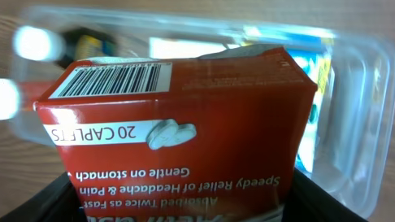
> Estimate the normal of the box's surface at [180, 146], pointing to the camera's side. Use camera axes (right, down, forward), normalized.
[0.05, 0.52, -0.85]
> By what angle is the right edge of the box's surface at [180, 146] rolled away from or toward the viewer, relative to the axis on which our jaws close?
away by 1°
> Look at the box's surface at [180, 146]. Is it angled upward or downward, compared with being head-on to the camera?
down
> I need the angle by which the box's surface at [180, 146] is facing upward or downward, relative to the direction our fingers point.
up by 1°
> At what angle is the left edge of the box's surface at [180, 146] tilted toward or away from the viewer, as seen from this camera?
0°
